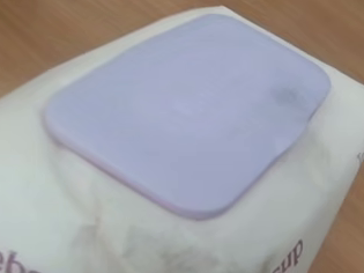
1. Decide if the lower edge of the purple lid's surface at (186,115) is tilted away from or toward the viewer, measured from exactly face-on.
Toward the viewer.
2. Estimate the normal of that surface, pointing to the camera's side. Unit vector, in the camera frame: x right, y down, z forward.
[0.12, -0.66, -0.75]
